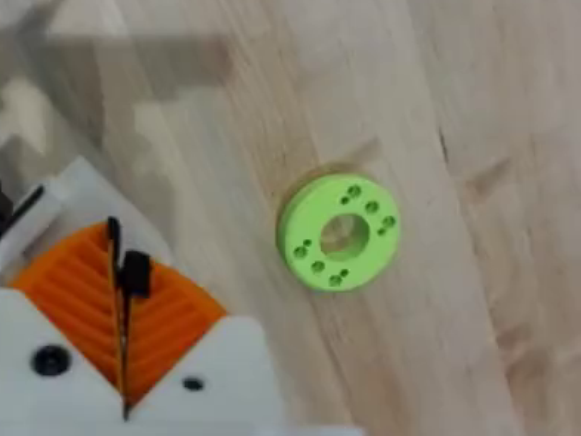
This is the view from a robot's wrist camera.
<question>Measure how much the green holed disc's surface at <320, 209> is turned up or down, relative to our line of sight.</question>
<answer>down by 17 deg</answer>
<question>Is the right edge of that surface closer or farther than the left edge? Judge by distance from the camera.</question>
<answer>farther</answer>
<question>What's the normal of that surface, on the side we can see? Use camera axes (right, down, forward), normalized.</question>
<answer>(0.38, 0.28, -0.88)</answer>
